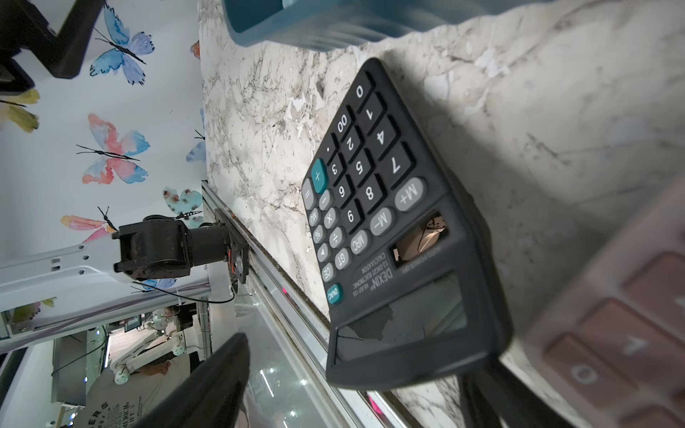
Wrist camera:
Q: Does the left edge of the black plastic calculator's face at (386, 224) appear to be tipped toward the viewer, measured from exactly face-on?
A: Nope
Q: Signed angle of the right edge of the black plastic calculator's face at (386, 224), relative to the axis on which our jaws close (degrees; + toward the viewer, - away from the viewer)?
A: 56
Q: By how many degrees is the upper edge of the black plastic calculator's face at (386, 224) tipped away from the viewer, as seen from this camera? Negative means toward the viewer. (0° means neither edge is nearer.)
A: 0
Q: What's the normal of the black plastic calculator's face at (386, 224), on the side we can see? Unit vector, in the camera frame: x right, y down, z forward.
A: (-0.83, -0.03, -0.55)
